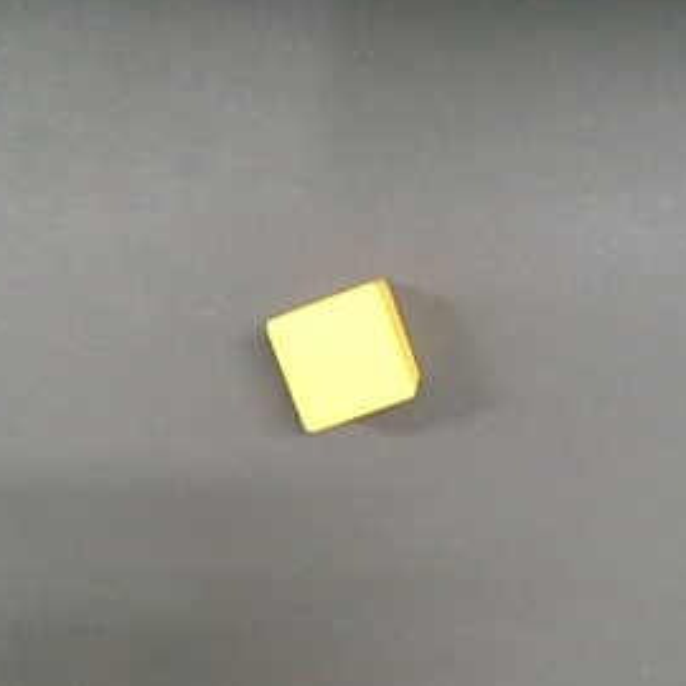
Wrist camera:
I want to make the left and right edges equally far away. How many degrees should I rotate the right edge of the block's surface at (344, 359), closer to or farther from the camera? Turn it farther from the camera by 3 degrees
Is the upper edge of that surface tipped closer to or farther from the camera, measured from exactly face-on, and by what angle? Closer by 6 degrees
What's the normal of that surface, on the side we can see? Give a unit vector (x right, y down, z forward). (-0.06, 0.08, -1.00)
